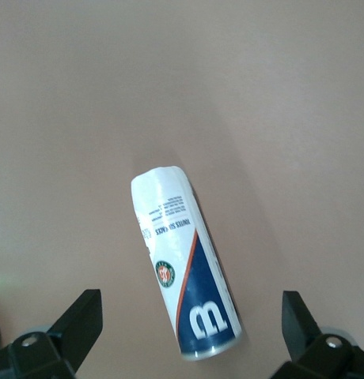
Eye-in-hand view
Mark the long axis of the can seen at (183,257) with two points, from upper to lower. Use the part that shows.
(155,168) and (213,355)
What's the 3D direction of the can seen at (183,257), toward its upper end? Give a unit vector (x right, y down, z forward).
x=-0.30, y=-0.95, z=0.12
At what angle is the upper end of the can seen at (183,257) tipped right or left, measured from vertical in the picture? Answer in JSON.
{"direction": "left", "degrees": 17}
